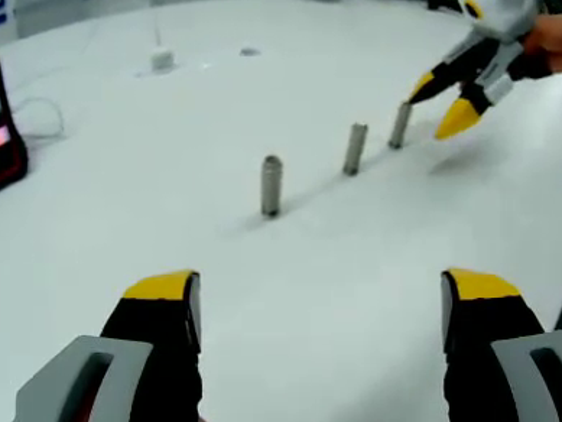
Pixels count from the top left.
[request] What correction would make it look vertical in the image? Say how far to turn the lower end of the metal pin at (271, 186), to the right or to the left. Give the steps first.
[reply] Ends: lower (270, 217); upper (272, 155)
Result: turn it 2 degrees to the right
